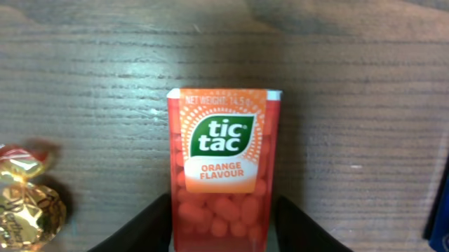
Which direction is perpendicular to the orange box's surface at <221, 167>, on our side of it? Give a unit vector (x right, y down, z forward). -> x=0.06, y=0.17, z=-0.98
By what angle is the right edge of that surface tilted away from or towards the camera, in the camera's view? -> 3° away.
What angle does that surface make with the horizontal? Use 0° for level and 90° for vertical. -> 1°.
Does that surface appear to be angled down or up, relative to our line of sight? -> Down.
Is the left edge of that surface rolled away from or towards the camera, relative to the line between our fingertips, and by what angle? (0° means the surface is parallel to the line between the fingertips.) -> 6° towards.
